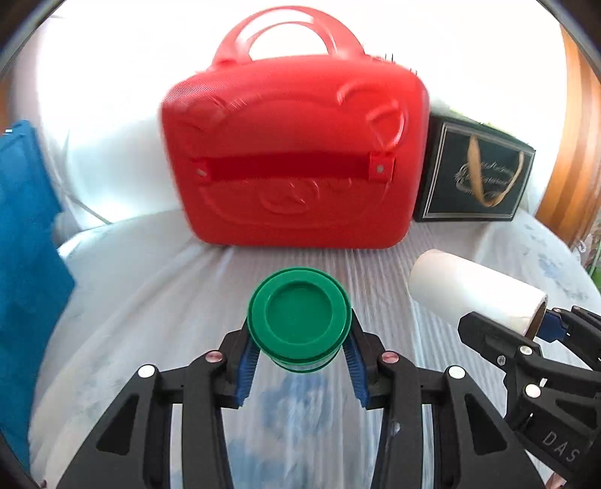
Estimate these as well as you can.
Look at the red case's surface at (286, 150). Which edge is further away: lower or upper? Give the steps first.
Normal (right, down, forward): x=-0.08, y=0.62, z=-0.78
Result: Lower.
